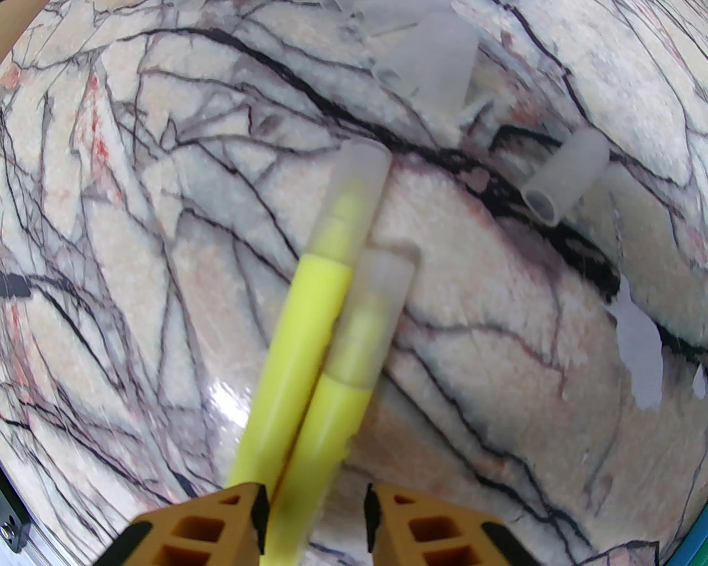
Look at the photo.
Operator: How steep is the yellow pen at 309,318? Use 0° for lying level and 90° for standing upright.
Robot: 3°
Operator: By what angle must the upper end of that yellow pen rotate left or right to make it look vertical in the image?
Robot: turn it 19° left
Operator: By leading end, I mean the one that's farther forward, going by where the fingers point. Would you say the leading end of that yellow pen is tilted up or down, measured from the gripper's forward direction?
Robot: up
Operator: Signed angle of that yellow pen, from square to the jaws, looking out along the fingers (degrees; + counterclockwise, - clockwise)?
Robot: -23
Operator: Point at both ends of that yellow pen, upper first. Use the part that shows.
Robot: 370,140 and 247,494
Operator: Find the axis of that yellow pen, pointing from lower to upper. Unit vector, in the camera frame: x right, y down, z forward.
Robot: [0.32, -0.94, 0.12]
